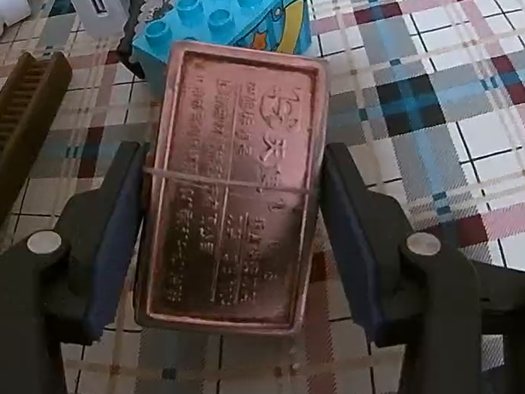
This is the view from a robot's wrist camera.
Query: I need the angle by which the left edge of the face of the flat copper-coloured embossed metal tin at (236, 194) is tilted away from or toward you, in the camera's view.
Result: 4 degrees toward
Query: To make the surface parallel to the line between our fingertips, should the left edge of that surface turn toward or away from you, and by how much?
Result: turn it 3 degrees away from me
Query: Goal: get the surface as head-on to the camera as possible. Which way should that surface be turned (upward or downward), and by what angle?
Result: turn it 1 degree up
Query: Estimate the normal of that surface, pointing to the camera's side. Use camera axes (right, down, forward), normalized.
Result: (0.12, 0.02, -0.99)
